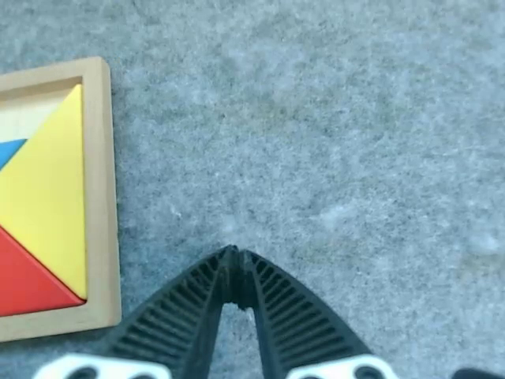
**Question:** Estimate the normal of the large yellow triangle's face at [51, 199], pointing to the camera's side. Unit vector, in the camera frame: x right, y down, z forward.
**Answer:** [-0.09, -0.24, -0.97]

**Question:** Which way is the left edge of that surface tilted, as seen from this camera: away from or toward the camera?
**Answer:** away

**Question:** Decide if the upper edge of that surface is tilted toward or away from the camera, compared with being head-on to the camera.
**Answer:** away

